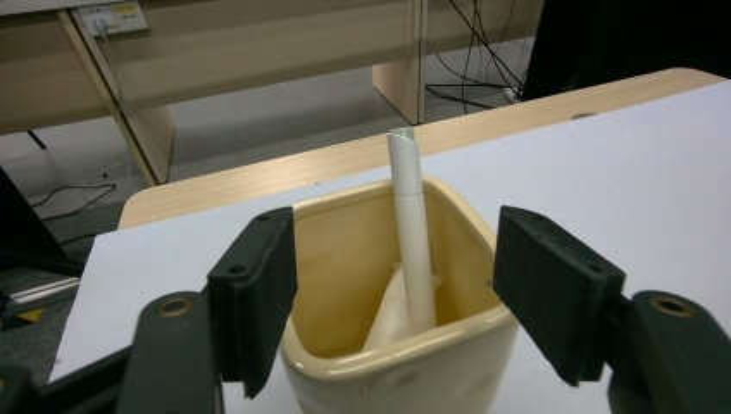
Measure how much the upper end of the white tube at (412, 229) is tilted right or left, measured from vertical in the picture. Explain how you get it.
Ends: upper (400, 128); lower (425, 332)
Result: 7° left
